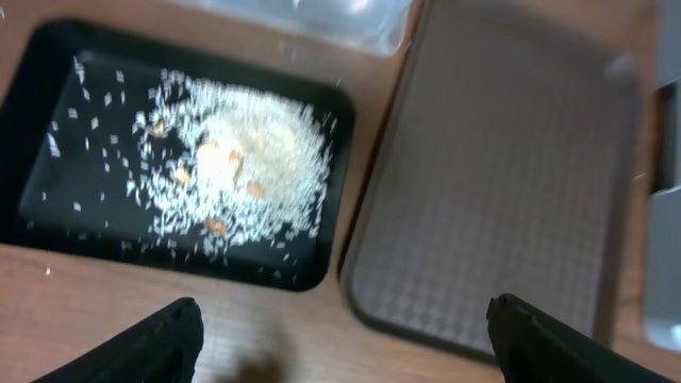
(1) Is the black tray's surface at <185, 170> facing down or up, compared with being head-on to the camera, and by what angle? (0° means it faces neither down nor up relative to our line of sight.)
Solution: 13° up.
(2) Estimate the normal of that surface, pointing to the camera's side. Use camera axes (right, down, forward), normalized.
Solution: x=0.19, y=-0.17, z=-0.97
